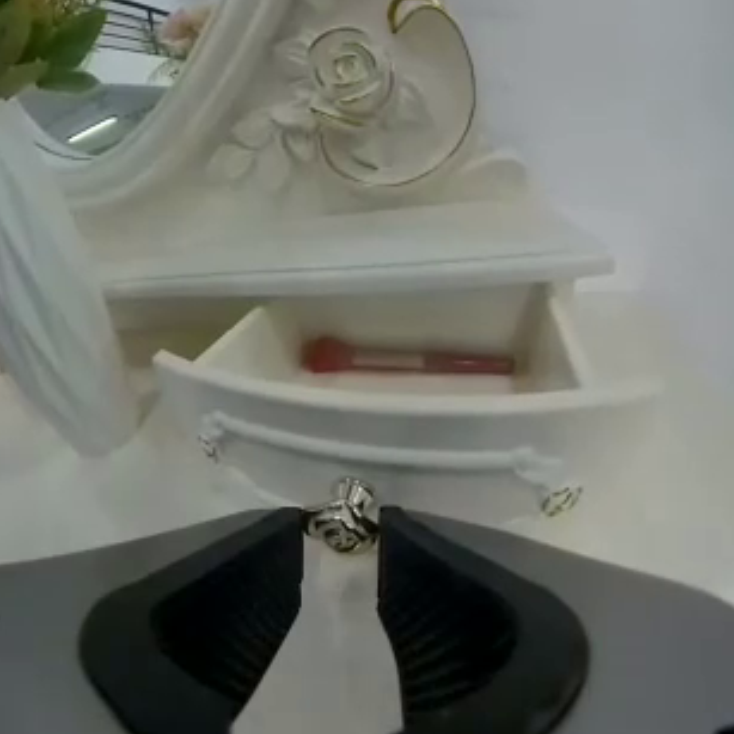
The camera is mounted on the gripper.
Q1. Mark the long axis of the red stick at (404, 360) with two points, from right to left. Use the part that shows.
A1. (513, 365) and (300, 355)

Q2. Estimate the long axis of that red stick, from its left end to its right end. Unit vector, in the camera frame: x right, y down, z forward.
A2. x=0.98, y=0.06, z=-0.20

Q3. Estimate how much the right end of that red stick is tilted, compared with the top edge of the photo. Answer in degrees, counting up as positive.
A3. -3

